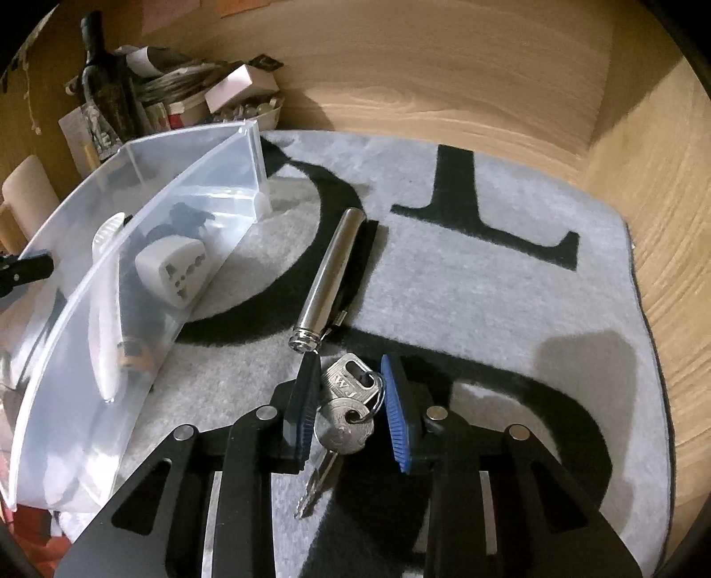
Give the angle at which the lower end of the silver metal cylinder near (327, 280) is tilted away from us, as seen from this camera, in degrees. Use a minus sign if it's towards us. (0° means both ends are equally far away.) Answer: -36
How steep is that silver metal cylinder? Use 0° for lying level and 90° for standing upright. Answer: 3°.
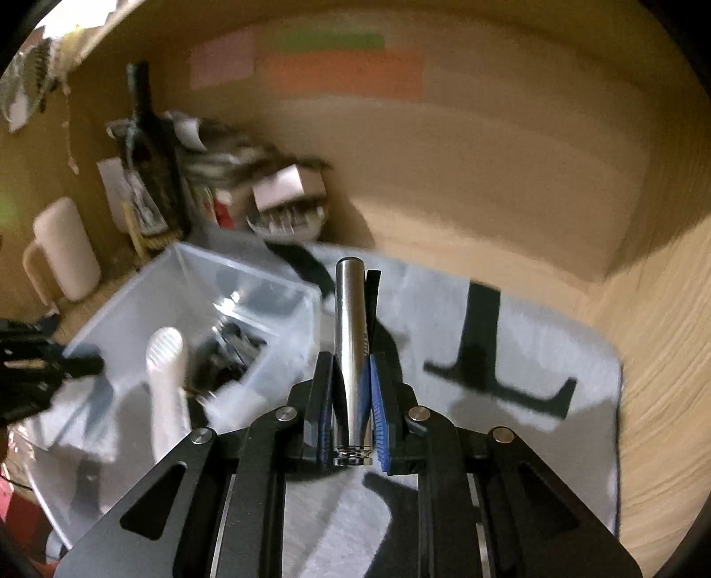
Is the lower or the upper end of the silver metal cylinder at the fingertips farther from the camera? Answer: Upper.
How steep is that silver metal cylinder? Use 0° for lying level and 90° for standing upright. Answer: 17°.
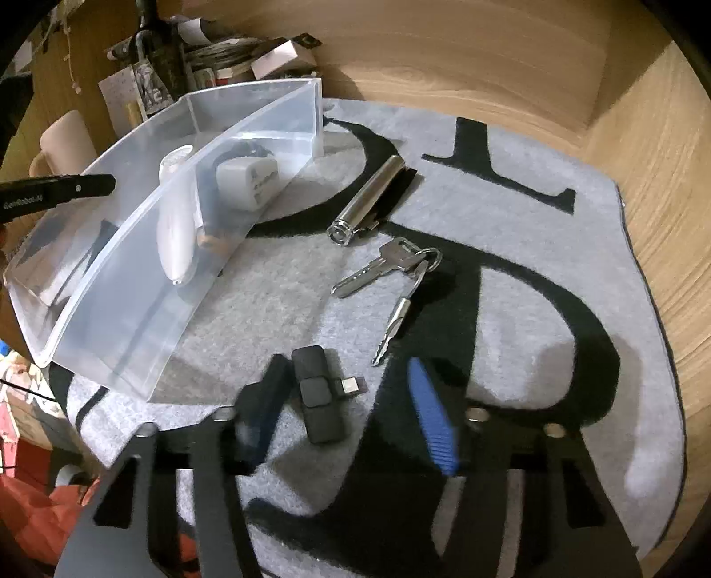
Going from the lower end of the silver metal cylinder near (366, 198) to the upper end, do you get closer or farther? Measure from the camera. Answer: Farther.
